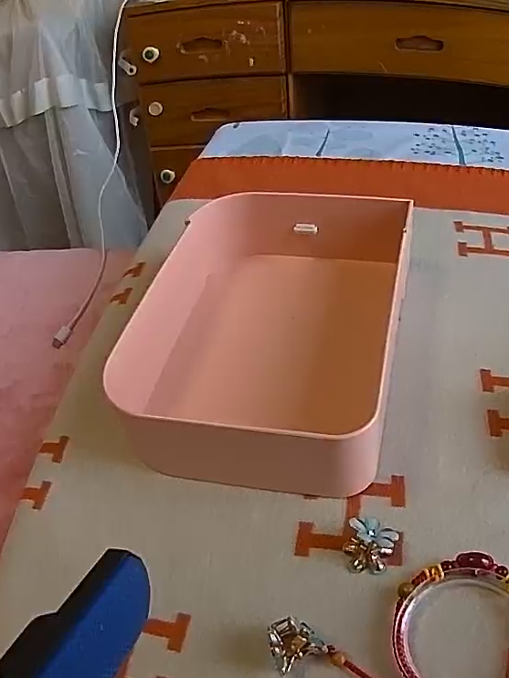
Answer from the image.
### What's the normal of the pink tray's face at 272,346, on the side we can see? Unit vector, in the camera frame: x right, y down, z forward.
[-0.14, -0.71, -0.69]

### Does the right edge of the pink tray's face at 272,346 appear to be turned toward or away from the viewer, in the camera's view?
toward

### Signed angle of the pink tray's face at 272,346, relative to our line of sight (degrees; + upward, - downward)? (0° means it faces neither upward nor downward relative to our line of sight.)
45

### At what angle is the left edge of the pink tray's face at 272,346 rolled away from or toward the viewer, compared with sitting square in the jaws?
0°

